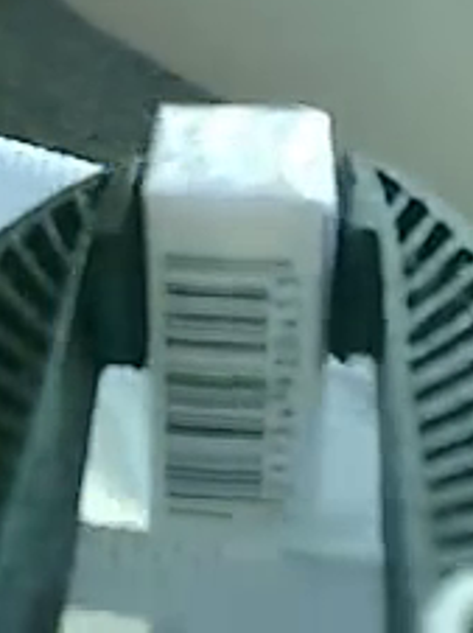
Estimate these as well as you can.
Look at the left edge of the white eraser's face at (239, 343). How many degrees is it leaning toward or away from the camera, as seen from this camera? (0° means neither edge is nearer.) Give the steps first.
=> Normal (right, down, forward): [-0.09, 0.53, -0.84]
Result: 6 deg away from the camera
